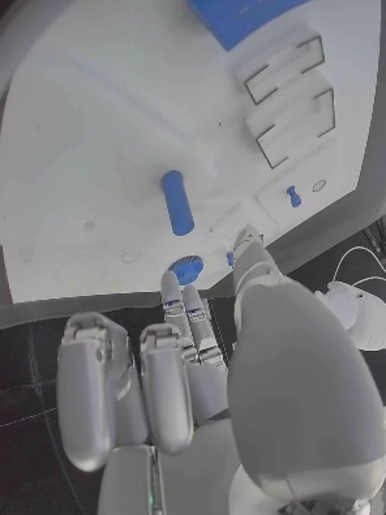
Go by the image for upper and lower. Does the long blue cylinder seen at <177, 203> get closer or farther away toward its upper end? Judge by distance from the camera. Farther away
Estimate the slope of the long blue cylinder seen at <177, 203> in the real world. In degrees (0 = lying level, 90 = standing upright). 87°
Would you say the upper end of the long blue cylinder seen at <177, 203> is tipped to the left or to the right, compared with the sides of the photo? Left
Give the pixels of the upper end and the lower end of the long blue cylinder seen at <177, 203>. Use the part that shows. <170, 171> and <185, 234>
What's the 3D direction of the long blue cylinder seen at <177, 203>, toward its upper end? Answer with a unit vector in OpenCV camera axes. x=-0.30, y=-0.88, z=0.37
